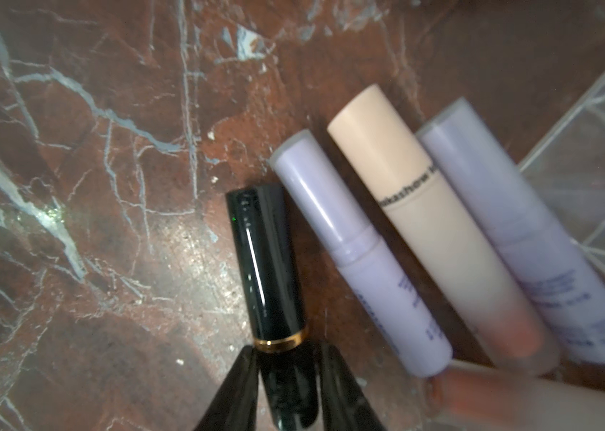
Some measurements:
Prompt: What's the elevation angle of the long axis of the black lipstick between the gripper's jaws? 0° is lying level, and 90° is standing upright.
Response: 3°

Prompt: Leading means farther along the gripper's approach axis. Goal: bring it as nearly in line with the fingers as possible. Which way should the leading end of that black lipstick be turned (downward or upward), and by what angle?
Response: turn it downward by 66°

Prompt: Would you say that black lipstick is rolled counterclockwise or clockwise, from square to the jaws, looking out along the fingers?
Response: counterclockwise

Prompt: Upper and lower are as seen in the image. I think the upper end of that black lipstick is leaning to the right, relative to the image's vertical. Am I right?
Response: no

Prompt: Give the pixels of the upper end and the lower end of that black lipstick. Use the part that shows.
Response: [249, 187] and [300, 429]

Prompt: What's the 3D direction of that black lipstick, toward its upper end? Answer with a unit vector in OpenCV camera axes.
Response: [-0.21, -0.98, -0.05]

